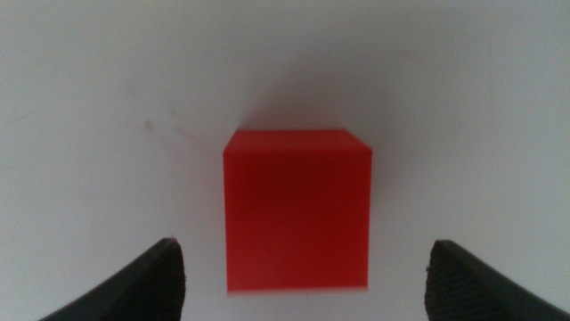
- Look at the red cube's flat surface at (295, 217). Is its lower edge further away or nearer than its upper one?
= further away
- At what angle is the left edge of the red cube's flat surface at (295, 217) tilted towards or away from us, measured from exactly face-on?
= towards us by 5°
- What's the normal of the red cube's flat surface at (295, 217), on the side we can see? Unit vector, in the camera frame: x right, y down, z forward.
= [0.05, 0.17, -0.98]
